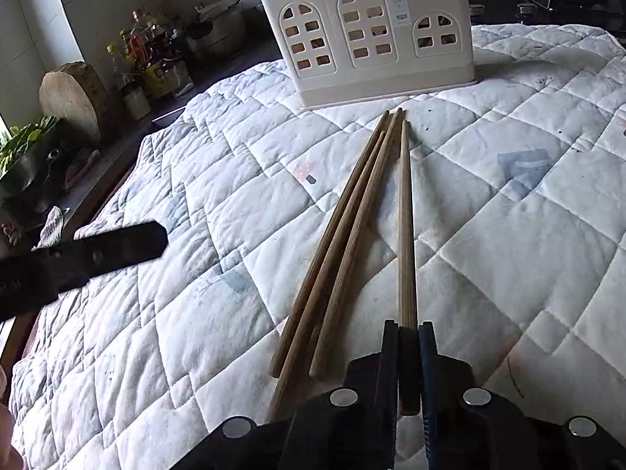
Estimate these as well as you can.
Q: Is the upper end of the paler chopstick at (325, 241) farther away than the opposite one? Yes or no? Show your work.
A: Ends: upper (387, 110); lower (272, 376)
Axis, lower to upper (right, down, forward): (0.35, -0.74, 0.57)
Result: yes
